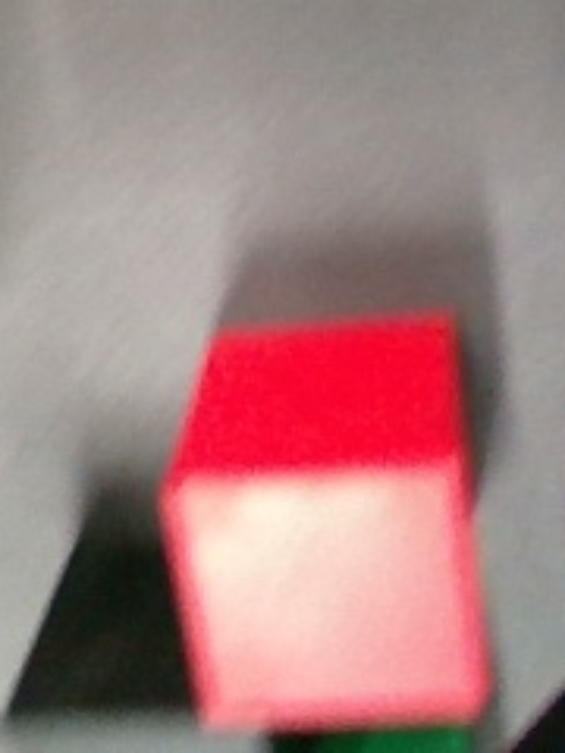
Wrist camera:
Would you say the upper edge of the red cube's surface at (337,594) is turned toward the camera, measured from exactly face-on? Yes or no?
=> Yes
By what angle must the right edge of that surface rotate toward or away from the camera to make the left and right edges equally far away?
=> Turn it 4° away from the camera
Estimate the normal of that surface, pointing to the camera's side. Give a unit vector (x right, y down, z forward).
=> x=-0.10, y=0.45, z=-0.89
